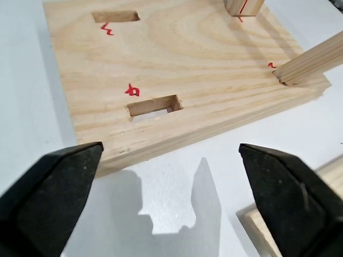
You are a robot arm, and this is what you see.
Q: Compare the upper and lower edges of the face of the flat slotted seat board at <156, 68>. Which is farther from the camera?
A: The upper edge.
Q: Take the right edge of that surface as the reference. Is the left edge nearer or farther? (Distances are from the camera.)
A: Nearer.
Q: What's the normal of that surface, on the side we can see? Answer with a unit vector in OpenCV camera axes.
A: (0.20, -0.41, -0.89)
